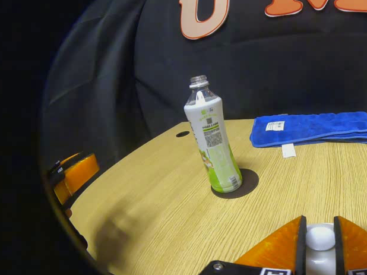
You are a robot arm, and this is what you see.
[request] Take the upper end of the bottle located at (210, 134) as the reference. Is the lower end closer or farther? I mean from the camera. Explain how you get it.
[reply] Ends: lower (232, 191); upper (196, 76)
Axis, upper to lower (right, down, forward): x=0.32, y=0.92, z=0.22
Result: farther
